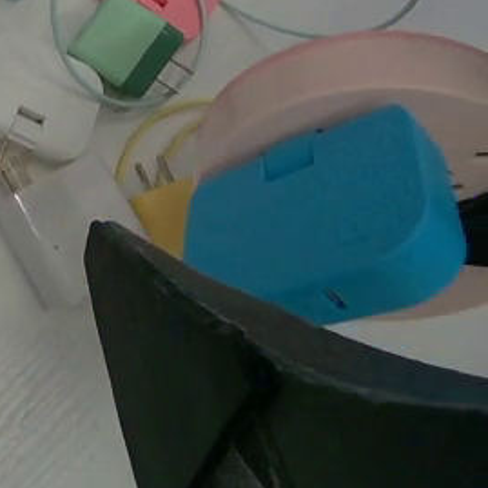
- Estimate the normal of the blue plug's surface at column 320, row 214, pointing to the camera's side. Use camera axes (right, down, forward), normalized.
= (-0.50, -0.60, -0.63)
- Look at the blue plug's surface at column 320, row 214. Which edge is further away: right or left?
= the left edge
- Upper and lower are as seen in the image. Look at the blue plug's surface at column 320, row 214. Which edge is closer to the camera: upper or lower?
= the lower edge
